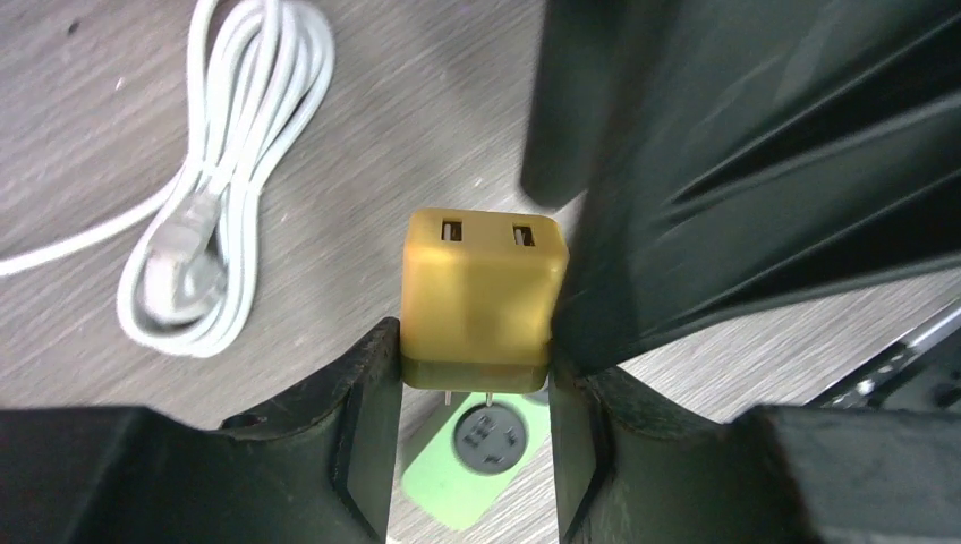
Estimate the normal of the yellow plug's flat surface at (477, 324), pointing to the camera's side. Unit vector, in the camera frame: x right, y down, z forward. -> (0.01, 0.50, -0.87)
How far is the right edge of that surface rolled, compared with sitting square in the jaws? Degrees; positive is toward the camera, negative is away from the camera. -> -1
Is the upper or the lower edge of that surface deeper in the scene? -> The lower edge.
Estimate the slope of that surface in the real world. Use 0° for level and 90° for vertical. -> 25°.
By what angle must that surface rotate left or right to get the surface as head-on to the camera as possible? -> 0°.
